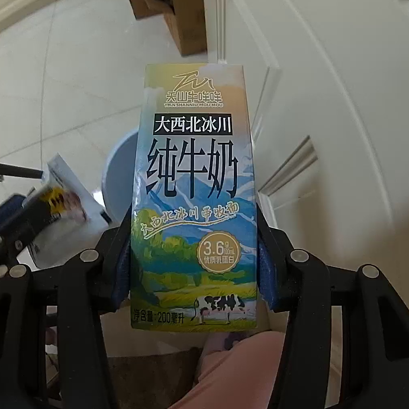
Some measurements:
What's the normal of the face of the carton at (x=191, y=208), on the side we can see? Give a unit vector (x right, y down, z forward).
(0.04, -0.12, -0.99)
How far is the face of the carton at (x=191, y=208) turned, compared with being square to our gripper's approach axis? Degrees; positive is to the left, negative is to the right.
0
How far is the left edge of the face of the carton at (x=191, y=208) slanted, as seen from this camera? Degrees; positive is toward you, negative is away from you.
0
